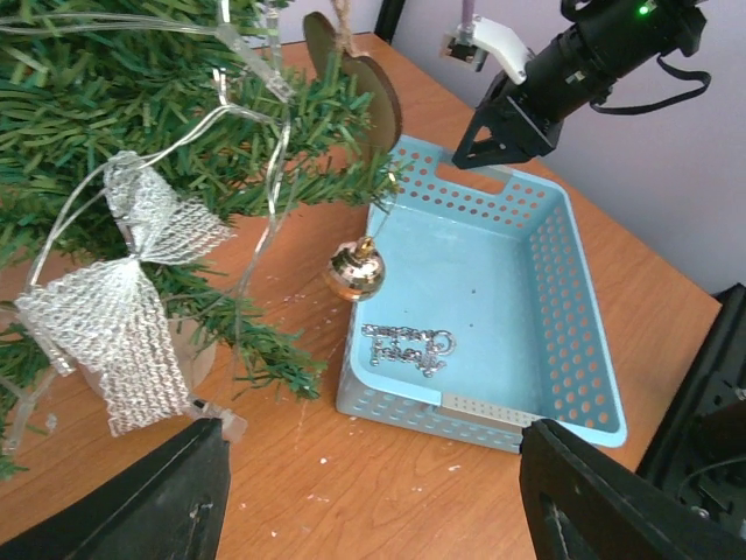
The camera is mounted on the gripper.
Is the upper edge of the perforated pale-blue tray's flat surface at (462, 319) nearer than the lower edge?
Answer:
no
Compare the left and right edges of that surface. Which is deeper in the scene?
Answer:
right
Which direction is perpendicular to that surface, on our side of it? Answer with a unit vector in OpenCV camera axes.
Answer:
(0.27, -0.61, -0.75)
